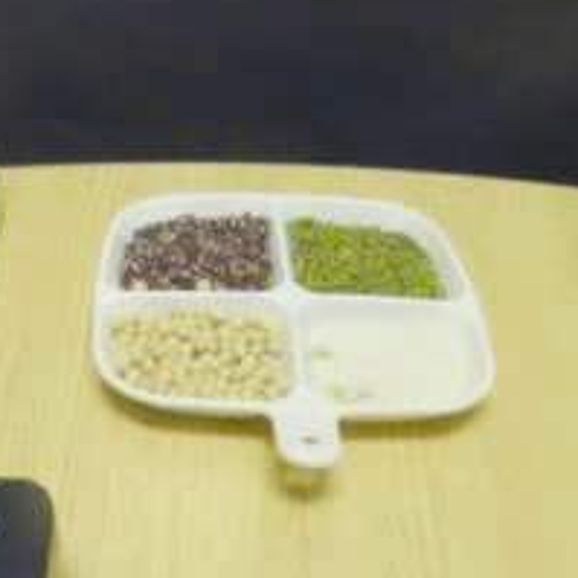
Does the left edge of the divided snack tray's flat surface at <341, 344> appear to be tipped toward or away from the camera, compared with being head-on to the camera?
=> toward the camera
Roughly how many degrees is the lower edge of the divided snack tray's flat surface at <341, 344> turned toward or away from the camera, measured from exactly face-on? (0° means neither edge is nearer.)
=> 50° toward the camera
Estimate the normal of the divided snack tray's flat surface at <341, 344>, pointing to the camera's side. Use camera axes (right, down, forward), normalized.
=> x=0.08, y=-0.80, z=-0.60
